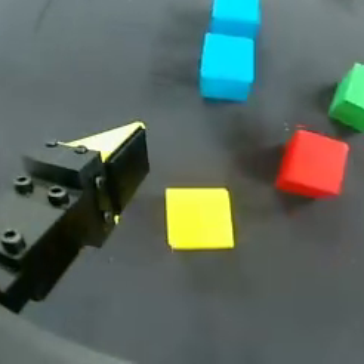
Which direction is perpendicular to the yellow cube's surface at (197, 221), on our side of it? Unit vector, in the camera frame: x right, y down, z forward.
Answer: x=-0.04, y=-0.17, z=-0.98
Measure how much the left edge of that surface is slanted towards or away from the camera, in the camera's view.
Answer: 0 degrees
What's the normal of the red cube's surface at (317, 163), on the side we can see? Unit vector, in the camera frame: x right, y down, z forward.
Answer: x=-0.06, y=-0.10, z=-0.99
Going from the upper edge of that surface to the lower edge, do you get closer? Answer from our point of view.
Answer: yes
